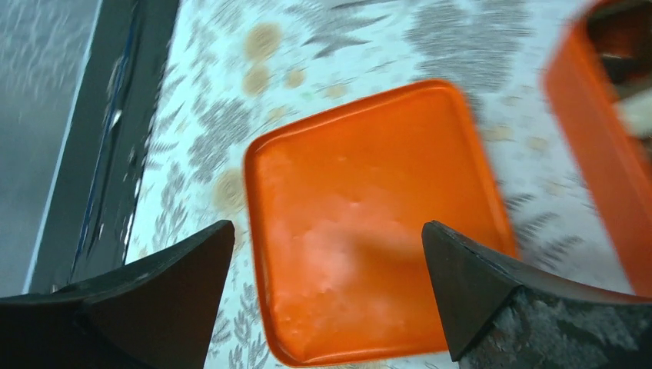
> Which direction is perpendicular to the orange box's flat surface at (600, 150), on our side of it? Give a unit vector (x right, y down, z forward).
x=-0.92, y=0.28, z=0.26
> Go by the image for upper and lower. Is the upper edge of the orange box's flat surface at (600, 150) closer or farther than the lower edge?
closer
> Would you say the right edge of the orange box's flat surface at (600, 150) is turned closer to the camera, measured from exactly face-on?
yes
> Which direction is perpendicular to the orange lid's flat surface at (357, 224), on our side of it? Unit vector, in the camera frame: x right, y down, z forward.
x=-0.32, y=-0.19, z=-0.93
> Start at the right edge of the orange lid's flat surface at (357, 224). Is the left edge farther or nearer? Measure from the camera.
farther
